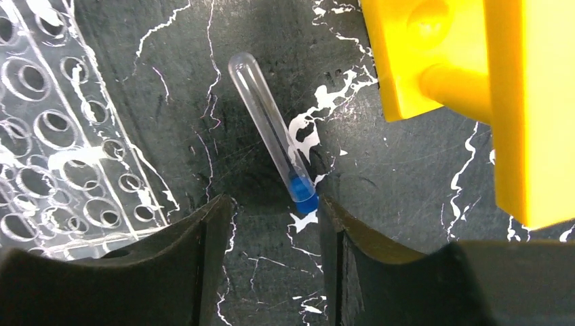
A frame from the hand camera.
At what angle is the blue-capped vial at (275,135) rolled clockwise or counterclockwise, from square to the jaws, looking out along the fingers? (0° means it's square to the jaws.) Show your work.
Ends: upper (235,55); lower (312,211)
Axis, lower to upper (right, down, forward): x=-0.41, y=-0.83, z=-0.38
Fingers: x=-0.01, y=-0.76, z=0.65
Result: counterclockwise by 27 degrees
